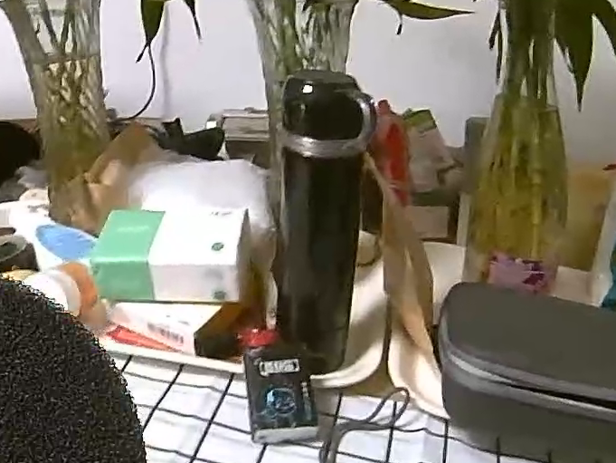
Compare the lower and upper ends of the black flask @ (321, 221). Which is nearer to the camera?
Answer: upper
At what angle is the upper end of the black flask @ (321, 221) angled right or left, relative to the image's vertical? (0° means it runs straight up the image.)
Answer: right by 3 degrees
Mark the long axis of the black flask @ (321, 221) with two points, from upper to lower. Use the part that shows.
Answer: (324, 70) and (307, 373)
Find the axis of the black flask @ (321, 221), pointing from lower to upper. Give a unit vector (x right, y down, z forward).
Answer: (0.07, -0.91, -0.42)
